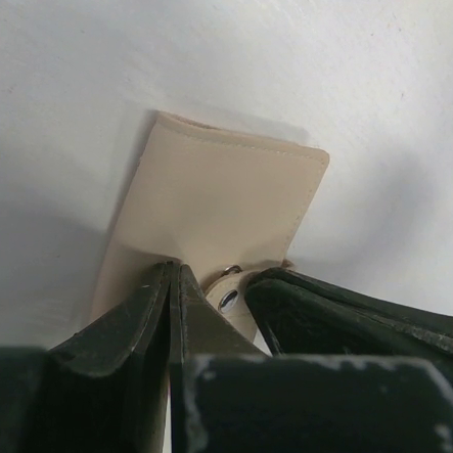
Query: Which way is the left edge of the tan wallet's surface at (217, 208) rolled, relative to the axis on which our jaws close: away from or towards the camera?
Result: towards the camera
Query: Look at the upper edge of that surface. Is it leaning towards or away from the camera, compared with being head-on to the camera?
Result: towards the camera
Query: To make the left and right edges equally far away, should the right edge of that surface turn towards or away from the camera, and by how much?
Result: turn it 40 deg towards the camera
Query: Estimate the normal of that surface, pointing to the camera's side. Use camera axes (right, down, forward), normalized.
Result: [0.60, 0.42, -0.68]
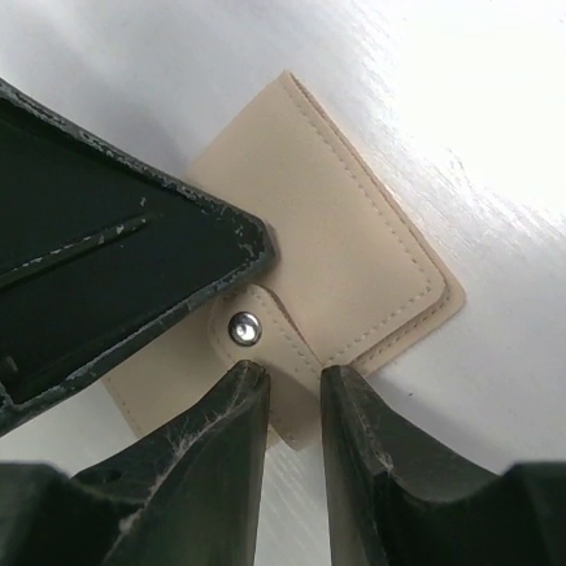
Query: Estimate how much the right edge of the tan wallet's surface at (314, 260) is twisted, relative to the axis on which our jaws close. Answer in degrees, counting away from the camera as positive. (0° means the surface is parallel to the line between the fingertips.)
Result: -18
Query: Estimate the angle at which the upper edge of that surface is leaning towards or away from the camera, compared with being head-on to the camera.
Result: 3 deg away from the camera
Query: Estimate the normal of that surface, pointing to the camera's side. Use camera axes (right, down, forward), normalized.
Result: [-0.34, -0.01, -0.94]
